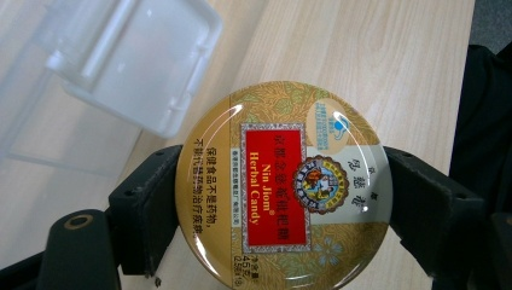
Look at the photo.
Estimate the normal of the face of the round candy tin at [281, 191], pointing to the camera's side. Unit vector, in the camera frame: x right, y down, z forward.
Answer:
(0.01, -0.14, -0.99)
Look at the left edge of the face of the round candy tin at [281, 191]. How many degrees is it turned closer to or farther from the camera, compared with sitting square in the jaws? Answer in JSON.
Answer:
{"direction": "closer", "degrees": 1}
